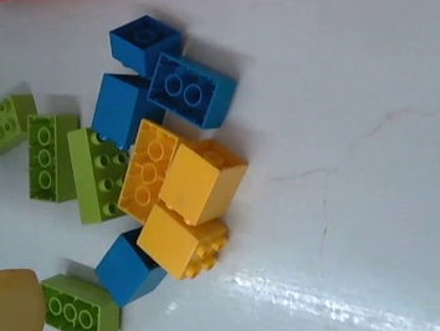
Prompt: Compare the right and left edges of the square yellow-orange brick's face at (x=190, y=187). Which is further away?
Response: The left edge.

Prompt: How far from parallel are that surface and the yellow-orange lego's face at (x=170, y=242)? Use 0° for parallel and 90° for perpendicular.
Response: 1 degree.

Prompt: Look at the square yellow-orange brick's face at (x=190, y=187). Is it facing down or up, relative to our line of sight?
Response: Down.

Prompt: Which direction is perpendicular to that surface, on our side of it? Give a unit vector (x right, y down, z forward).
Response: (-0.53, 0.12, -0.84)

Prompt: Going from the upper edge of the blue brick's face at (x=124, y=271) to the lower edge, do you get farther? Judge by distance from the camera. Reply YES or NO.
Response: YES

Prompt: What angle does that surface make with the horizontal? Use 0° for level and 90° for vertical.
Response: 2 degrees.

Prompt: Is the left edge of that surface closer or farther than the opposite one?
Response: Farther.

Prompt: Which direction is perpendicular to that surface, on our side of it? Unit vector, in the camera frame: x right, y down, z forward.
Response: (-0.55, 0.14, -0.82)

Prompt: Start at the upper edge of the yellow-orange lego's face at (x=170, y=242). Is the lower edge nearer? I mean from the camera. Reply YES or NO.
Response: NO

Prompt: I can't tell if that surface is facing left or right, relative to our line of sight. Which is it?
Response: Left.

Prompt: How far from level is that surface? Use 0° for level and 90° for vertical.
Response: 1 degree.

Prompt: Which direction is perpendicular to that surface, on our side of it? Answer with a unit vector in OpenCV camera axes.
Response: (-0.55, 0.12, -0.83)

